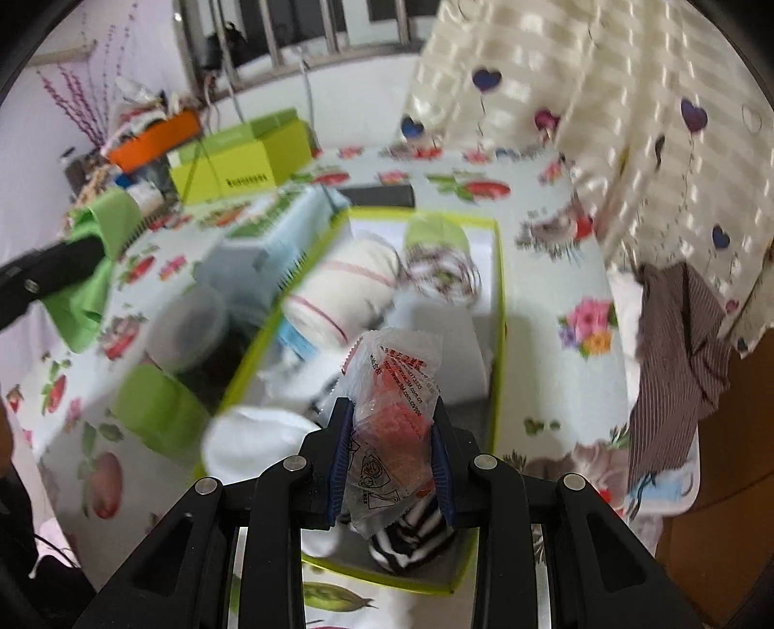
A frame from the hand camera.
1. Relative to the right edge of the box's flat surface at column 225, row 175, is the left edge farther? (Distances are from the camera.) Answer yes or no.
yes
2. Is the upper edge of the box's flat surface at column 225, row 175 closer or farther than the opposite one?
closer
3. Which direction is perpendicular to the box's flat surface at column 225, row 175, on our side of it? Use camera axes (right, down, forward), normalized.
(-0.23, 0.75, -0.62)
